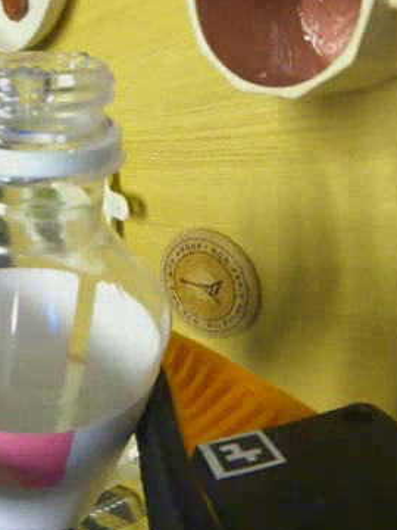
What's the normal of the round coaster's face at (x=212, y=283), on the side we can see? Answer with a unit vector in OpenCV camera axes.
x=-0.68, y=0.21, z=-0.71
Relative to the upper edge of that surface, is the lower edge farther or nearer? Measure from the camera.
farther
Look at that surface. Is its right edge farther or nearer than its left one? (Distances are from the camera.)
nearer
